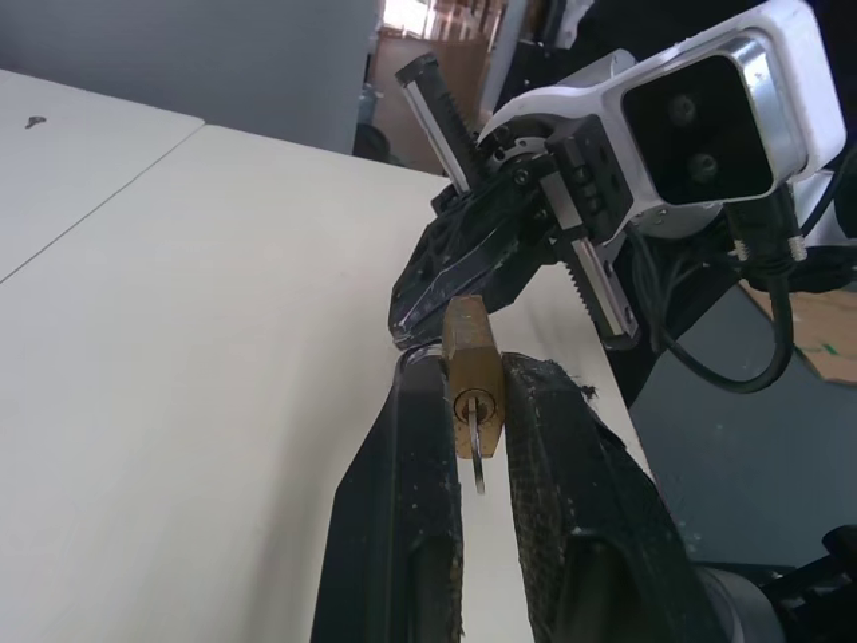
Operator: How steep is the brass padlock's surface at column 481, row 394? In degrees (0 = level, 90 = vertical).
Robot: 69°
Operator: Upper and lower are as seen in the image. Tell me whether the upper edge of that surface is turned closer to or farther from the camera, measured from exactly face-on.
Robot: closer
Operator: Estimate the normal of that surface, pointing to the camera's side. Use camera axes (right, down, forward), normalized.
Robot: (-0.01, 0.23, -0.97)
